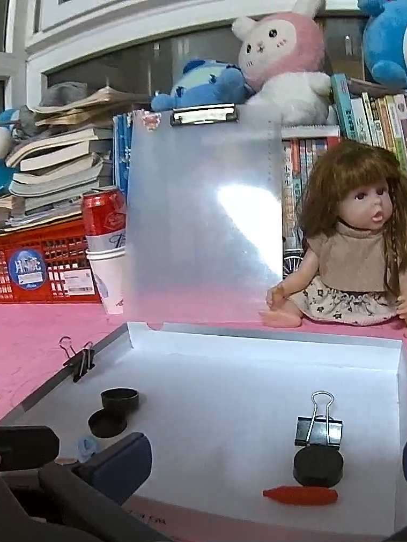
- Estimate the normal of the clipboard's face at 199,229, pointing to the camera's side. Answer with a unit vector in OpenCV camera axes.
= [-0.23, -0.14, -0.96]
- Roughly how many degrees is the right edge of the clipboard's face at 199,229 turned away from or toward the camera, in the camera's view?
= 14 deg toward the camera
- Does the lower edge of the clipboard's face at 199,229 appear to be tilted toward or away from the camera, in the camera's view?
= toward the camera
